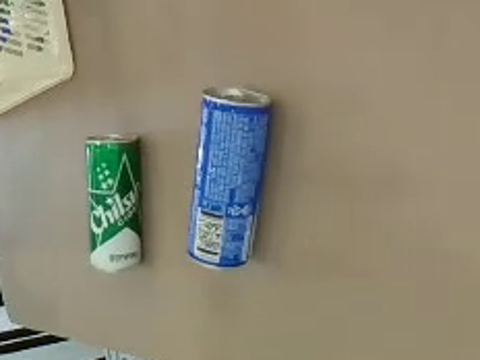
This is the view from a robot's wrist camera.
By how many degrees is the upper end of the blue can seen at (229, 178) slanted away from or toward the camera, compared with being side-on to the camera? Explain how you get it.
Ends: upper (240, 88); lower (217, 268)
Axis, lower to upper (right, down, forward): x=0.14, y=-0.95, z=-0.30
Result: 17 degrees toward the camera

